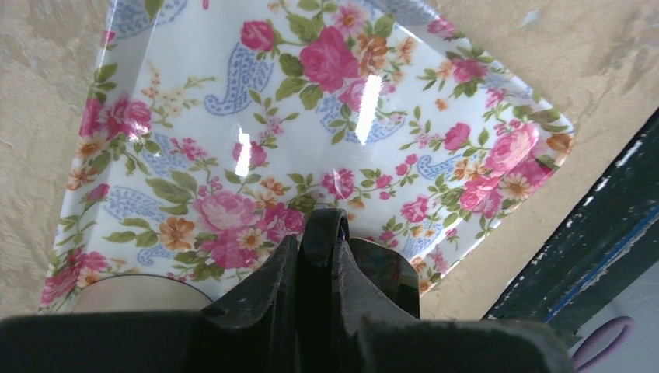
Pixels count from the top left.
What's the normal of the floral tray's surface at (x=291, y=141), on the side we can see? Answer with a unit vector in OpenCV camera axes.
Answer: (0.14, 0.58, -0.80)
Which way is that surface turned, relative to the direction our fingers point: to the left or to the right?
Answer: right
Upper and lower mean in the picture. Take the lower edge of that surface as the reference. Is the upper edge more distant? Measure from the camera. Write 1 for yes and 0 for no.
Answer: 0
